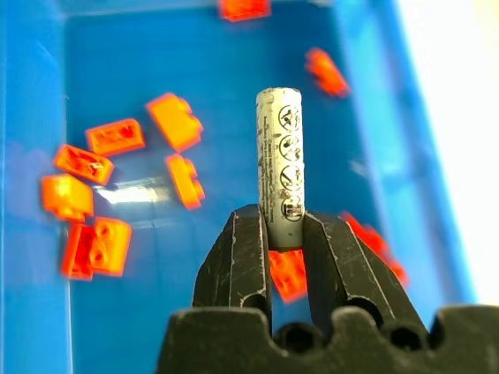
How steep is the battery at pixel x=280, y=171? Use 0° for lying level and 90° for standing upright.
9°
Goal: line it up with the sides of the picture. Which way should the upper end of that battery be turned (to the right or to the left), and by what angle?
Turn it 1° to the right
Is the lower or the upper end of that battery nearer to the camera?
The lower end
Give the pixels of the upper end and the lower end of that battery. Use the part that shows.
x=279, y=87 and x=282, y=250
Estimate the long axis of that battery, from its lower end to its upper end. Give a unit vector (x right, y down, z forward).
[-0.01, -0.99, 0.12]
